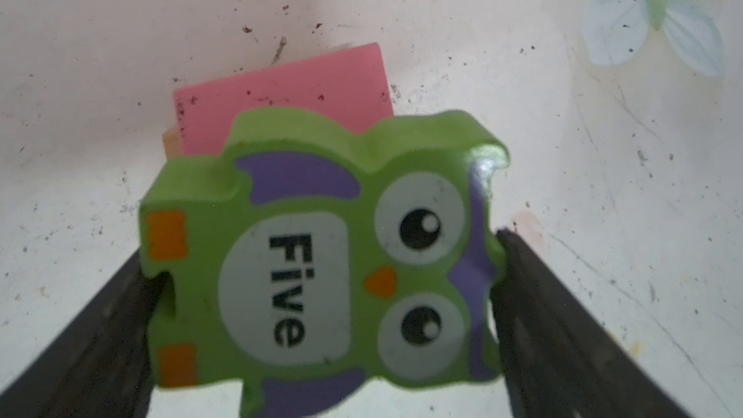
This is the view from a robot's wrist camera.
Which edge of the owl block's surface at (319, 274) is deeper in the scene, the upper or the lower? the lower edge
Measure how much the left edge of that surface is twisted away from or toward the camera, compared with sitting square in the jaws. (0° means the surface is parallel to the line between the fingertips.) 4° toward the camera
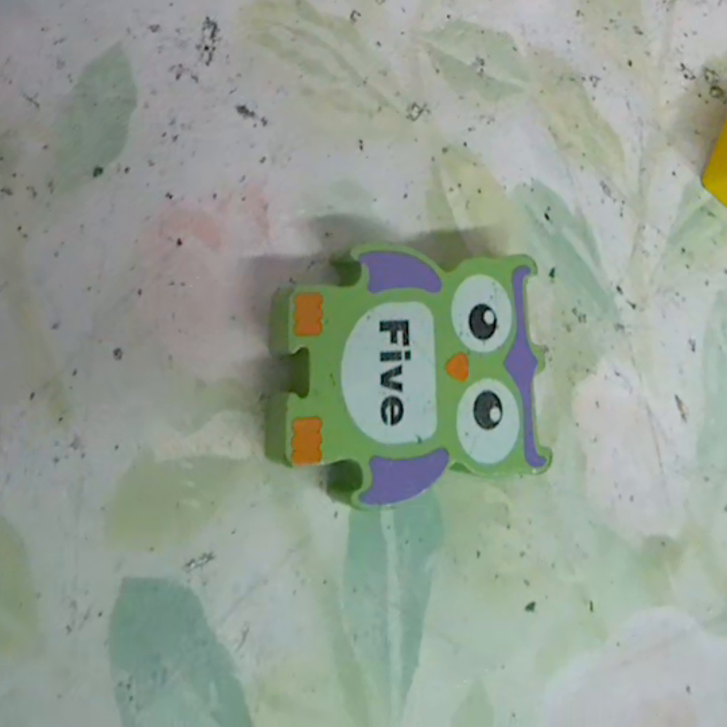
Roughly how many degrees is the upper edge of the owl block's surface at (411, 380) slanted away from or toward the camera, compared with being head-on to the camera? 1° toward the camera
